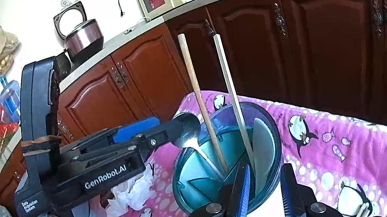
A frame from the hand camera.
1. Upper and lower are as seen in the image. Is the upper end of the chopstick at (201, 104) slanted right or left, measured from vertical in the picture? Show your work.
Ends: upper (180, 33); lower (227, 174)
Result: left
